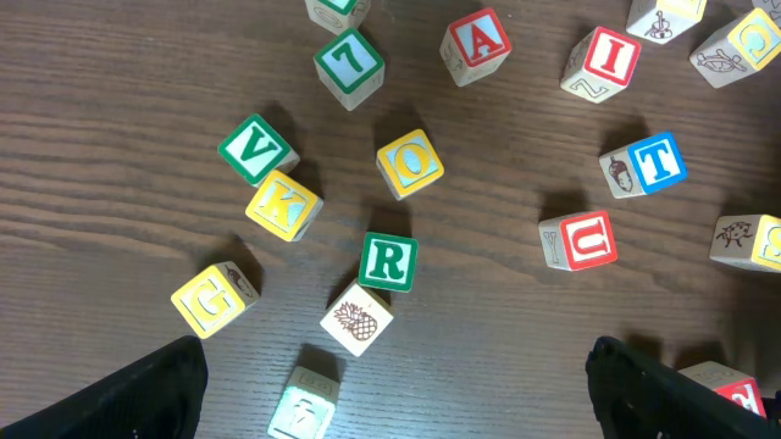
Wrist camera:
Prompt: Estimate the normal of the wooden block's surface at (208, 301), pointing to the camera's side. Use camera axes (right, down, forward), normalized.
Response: [0.06, -0.04, -1.00]

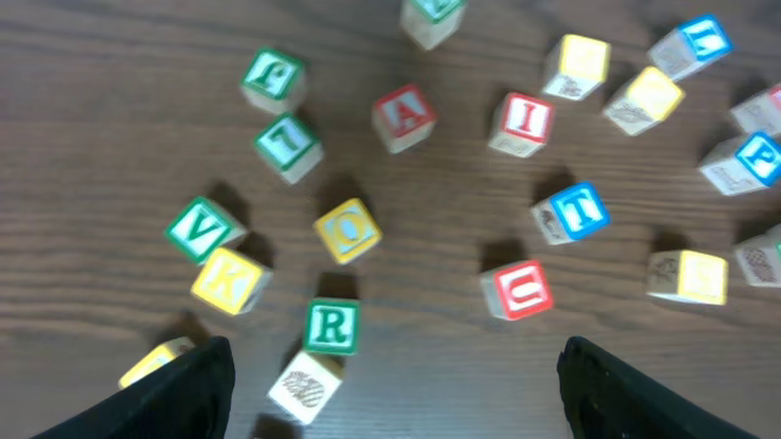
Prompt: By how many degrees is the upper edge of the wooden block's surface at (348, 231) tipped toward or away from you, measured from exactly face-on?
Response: 8 degrees away from me

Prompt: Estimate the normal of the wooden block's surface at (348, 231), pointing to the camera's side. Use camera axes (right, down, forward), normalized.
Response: [0.06, -0.17, -0.98]

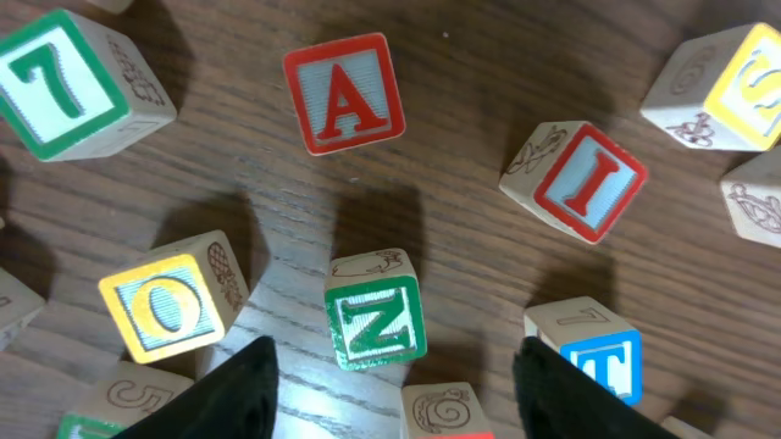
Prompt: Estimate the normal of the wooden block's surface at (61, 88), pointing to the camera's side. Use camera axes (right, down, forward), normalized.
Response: [0.08, 0.20, -0.98]

